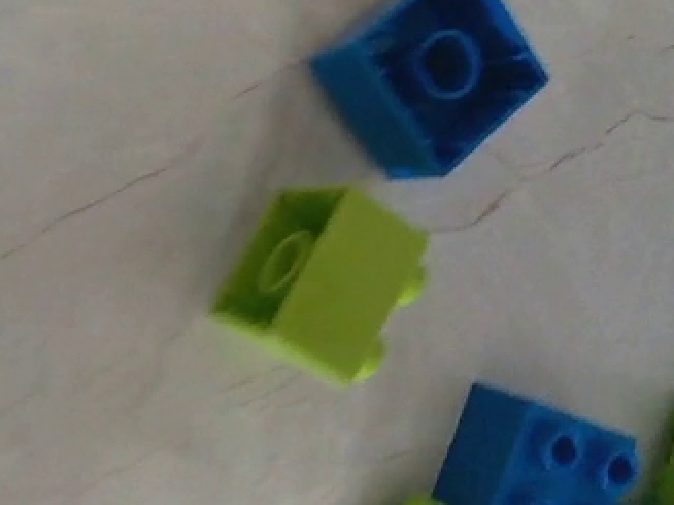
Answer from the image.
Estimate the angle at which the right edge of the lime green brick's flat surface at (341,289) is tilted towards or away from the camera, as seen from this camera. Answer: 28 degrees away.
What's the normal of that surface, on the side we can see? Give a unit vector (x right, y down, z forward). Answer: (0.46, 0.04, -0.89)
